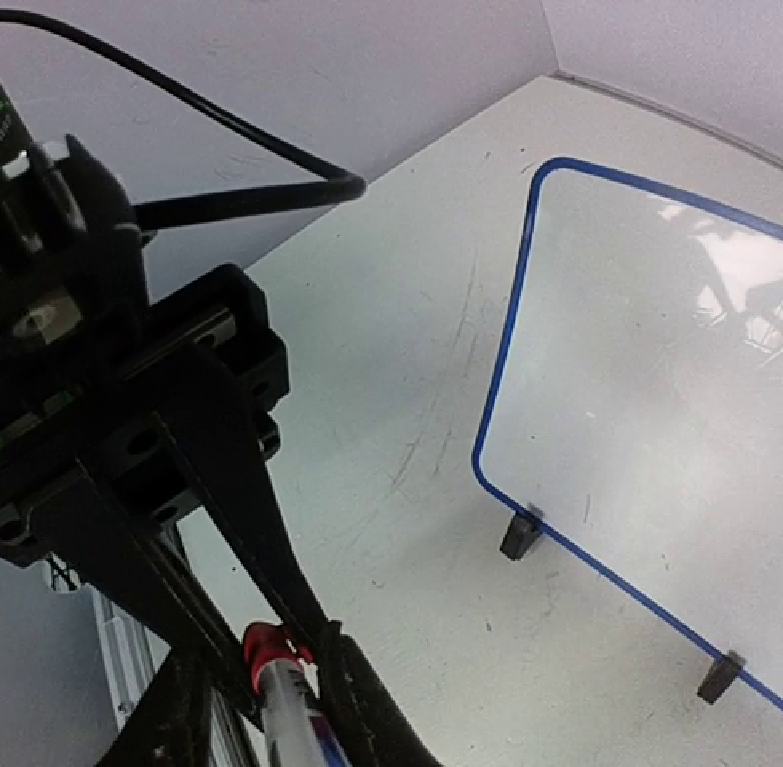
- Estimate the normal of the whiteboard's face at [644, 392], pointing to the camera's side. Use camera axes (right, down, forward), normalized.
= x=-0.71, y=0.26, z=-0.65
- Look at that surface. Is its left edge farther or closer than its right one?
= Farther.
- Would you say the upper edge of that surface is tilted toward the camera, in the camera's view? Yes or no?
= Yes.
